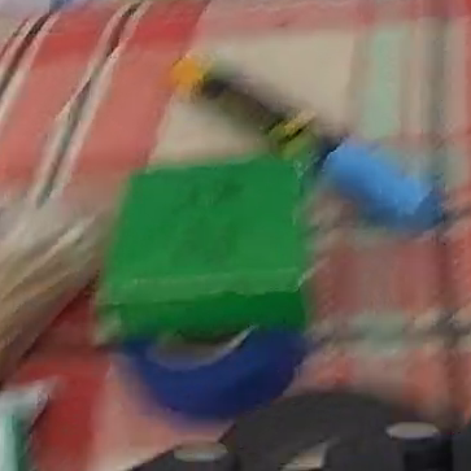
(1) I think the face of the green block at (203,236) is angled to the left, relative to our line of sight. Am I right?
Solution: Yes
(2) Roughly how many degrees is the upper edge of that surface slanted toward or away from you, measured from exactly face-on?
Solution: Away by 48°
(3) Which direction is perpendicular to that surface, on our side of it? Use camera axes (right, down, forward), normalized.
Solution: x=-0.18, y=-0.73, z=-0.66
